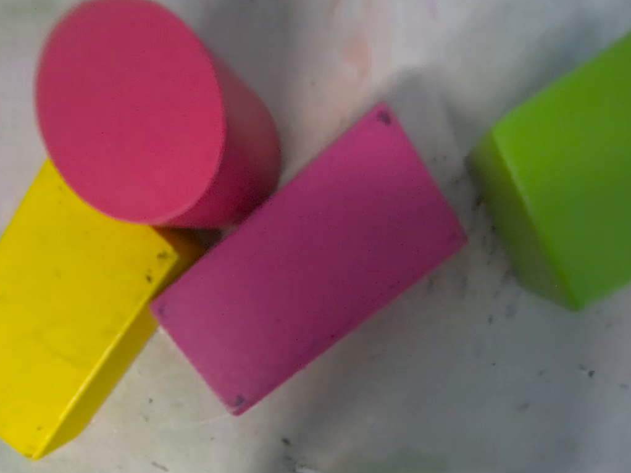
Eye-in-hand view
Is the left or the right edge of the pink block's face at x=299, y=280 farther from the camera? left
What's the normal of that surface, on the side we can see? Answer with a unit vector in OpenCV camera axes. (-0.20, 0.01, -0.98)
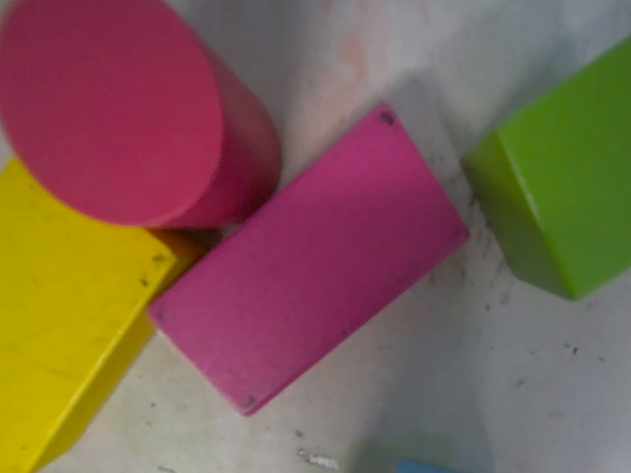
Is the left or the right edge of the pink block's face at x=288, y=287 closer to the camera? right
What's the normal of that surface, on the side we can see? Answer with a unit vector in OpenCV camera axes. (-0.18, 0.05, -0.98)
